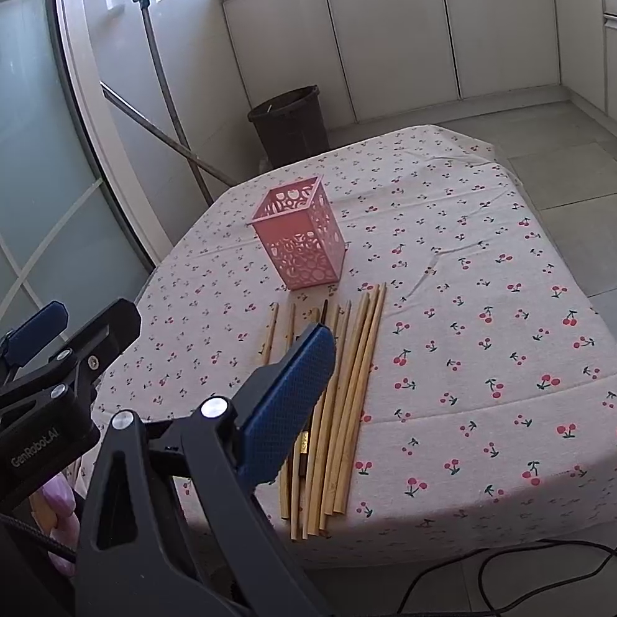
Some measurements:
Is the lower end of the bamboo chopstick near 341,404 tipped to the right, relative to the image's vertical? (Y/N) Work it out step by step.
Ends: lower 326,514; upper 365,292
Result: N

